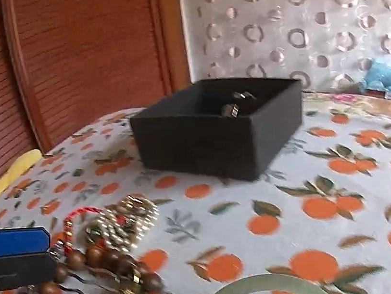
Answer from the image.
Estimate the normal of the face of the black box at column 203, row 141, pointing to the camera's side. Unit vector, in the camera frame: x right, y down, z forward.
x=-0.53, y=0.46, z=-0.71
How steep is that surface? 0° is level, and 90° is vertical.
89 degrees
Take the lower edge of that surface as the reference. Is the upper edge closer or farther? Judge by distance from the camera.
Closer
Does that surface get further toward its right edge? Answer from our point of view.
No
